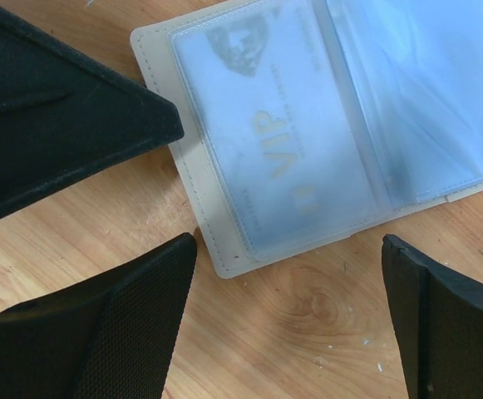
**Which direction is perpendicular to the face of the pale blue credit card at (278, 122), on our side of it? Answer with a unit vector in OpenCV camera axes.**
(-0.16, 0.14, -0.98)

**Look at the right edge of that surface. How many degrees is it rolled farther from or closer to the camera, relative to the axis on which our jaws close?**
Farther from the camera by 1°.

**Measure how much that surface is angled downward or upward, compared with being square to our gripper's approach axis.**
Upward by 42°.

